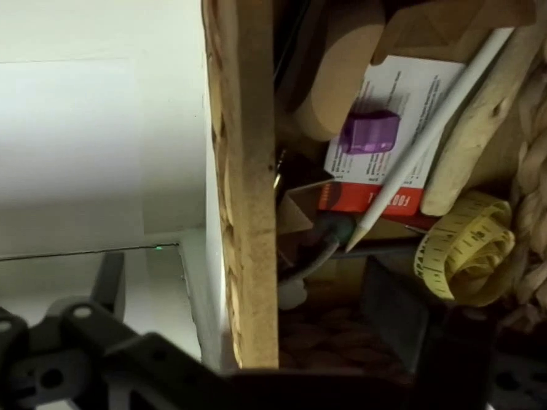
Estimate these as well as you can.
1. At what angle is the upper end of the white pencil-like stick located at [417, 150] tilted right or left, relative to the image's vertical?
right by 35°
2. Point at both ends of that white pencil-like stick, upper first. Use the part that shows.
[505, 25] and [346, 251]
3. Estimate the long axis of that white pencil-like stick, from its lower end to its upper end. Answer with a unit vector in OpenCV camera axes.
(0.49, -0.84, -0.22)
